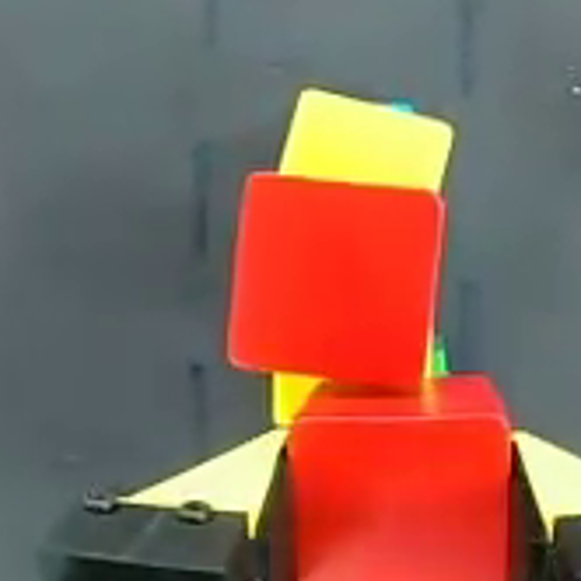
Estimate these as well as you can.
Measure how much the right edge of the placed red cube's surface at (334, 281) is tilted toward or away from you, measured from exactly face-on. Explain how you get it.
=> Normal (right, down, forward): [-0.12, 0.06, -0.99]
Result: toward by 3°
